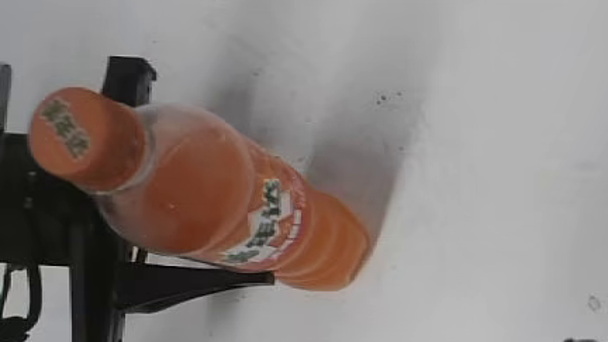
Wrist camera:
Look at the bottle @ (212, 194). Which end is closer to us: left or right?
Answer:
the left end
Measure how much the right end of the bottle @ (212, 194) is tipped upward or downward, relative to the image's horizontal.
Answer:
24° downward
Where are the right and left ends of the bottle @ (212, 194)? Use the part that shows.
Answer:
(363, 260) and (32, 116)
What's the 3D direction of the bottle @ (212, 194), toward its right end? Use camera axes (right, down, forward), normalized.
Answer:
x=0.48, y=0.30, z=0.82
